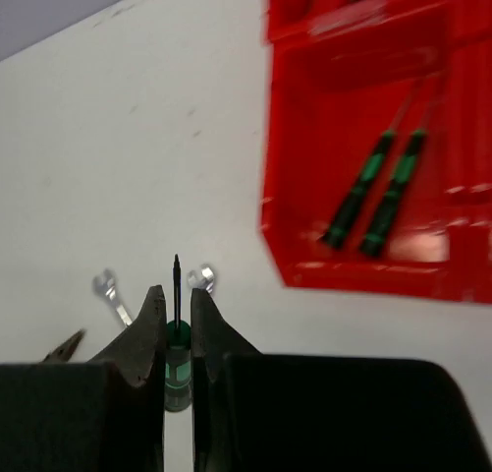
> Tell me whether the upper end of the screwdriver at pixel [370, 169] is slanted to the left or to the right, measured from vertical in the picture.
Right
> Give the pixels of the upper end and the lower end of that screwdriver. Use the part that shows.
[418, 81] and [329, 246]
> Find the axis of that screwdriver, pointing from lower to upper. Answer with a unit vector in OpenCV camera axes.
(0.46, -0.89, 0.02)
